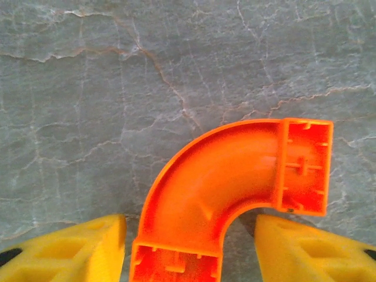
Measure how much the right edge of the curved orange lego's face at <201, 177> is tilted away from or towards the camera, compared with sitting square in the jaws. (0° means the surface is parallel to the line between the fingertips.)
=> 12° towards the camera.
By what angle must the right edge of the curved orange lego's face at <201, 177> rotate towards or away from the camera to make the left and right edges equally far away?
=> Turn it 9° away from the camera.
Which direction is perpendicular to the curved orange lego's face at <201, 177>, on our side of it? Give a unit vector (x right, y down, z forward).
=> x=-0.21, y=-0.13, z=-0.97
